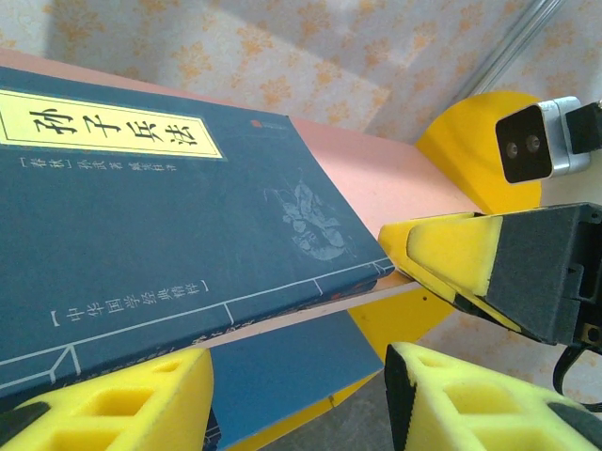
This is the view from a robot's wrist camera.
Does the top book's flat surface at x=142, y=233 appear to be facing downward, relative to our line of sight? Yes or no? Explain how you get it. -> Normal (right, down, forward): x=0.53, y=-0.60, z=-0.60
Result: no
